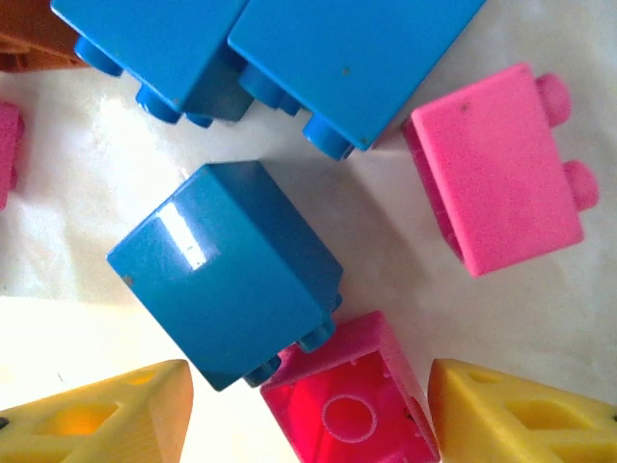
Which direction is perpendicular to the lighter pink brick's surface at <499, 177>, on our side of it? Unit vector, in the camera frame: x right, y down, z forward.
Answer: x=-0.17, y=0.19, z=-0.97
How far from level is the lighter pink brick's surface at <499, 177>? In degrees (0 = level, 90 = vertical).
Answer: 1 degree.
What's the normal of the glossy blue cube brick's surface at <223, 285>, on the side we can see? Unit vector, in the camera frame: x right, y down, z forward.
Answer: x=-0.18, y=0.21, z=-0.96
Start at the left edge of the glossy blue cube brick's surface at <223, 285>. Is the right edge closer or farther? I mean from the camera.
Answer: Closer.
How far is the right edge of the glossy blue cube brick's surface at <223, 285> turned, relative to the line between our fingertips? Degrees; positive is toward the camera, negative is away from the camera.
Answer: 10
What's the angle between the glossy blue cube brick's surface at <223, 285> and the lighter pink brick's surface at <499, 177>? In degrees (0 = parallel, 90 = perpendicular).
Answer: 2 degrees.
